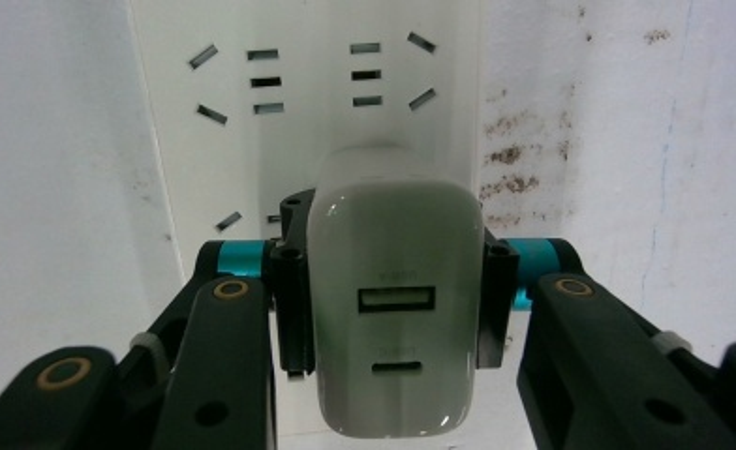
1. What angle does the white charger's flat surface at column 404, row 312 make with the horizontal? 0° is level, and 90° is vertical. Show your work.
Normal (right, down, forward): (0.08, 0.28, -0.96)
Up: (0.15, 0.30, -0.94)
Result: 4°
